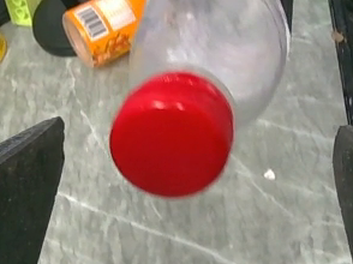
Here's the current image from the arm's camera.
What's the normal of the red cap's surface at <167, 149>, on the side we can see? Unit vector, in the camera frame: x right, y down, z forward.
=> [-0.14, 0.52, -0.84]
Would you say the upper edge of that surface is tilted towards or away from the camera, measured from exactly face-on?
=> towards
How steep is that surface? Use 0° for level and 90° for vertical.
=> 58 deg
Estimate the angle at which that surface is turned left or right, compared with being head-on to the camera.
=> 11 deg left
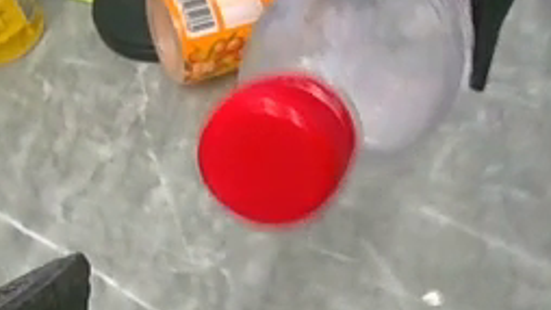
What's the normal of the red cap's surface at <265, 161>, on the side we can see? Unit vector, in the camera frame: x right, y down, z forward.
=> [-0.27, 0.38, -0.88]
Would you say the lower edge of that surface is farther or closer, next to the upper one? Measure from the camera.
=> farther
